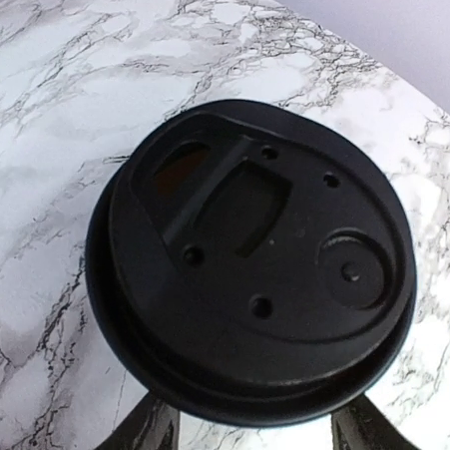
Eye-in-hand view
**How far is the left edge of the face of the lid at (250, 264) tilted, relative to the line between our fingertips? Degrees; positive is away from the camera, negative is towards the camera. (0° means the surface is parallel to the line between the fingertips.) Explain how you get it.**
Normal (right, down, forward): [0.05, -0.52, -0.85]
Line between the fingertips: [1.00, -0.02, -0.09]
Result: -8

